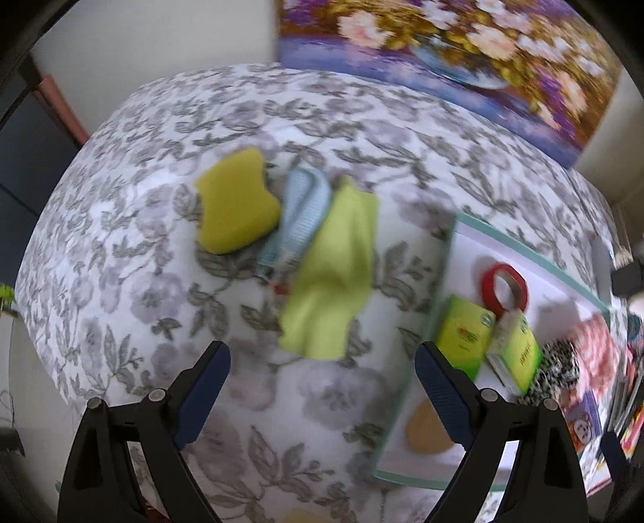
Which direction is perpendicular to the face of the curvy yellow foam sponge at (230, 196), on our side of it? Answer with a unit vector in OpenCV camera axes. x=-0.17, y=-0.33, z=-0.93
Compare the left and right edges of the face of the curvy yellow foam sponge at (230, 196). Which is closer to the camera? the right edge
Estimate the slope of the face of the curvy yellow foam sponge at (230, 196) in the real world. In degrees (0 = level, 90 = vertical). 8 degrees
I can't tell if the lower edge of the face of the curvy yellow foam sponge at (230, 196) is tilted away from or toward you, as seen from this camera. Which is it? toward me
